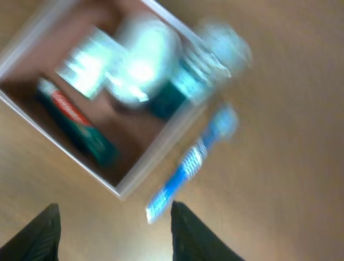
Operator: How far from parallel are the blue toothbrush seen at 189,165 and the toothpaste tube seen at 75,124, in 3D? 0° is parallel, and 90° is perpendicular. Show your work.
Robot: Ends: upper 235,108; lower 145,219
Axis, lower to upper (right, down, forward): (0.61, -0.76, 0.22)
Other ends: upper 37,82; lower 111,163
Other axis, lower to upper: (-0.66, -0.74, -0.16)
Result: 83 degrees
